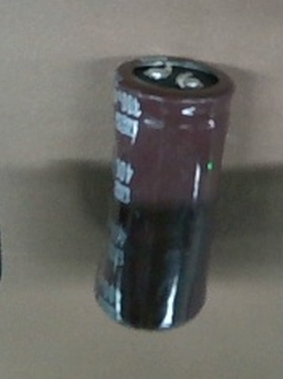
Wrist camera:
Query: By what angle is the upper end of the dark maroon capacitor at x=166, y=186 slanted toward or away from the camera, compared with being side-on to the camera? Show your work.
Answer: Ends: upper x=182, y=59; lower x=148, y=328
Axis, lower to upper (right, down, forward): [0.10, -0.88, -0.46]
Result: toward by 28 deg
